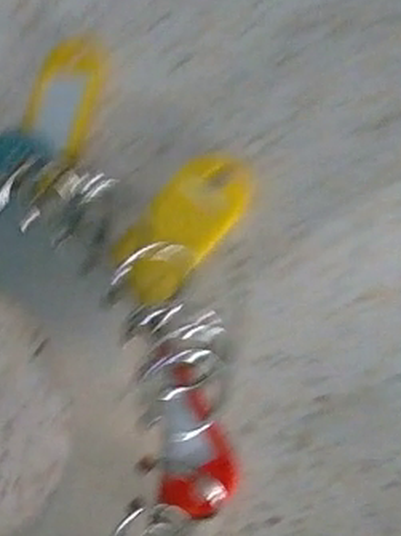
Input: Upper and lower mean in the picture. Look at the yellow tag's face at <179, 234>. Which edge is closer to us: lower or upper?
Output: Lower
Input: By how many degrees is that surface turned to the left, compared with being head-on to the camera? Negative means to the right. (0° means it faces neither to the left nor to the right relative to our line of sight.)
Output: 15
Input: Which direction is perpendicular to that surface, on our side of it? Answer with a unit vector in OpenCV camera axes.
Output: [-0.22, -0.18, -0.96]
